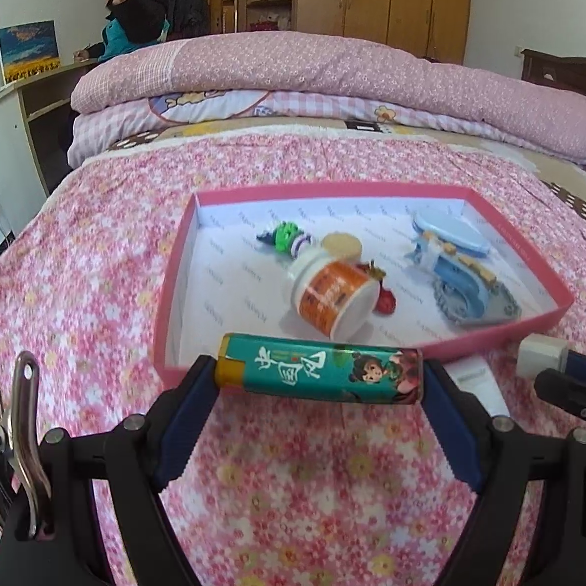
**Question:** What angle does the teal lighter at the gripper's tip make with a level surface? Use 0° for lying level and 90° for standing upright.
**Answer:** 5 degrees

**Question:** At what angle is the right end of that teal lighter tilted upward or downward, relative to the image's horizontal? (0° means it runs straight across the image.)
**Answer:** 6 degrees down

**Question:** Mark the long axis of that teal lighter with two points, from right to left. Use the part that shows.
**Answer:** (424, 379) and (217, 358)

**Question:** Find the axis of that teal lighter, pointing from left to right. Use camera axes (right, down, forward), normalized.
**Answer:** x=0.98, y=0.09, z=-0.17

